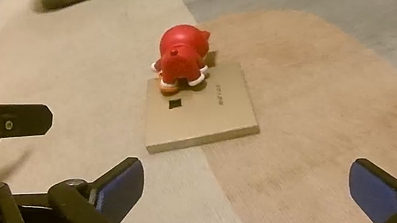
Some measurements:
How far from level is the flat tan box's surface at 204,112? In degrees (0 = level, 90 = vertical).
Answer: 1°
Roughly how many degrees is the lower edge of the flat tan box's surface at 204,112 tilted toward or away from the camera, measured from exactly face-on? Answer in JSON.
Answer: {"direction": "toward", "degrees": 46}
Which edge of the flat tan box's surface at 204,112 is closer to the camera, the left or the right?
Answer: The right edge
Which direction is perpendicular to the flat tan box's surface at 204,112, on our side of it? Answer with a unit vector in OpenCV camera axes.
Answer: (-0.19, -0.71, -0.67)
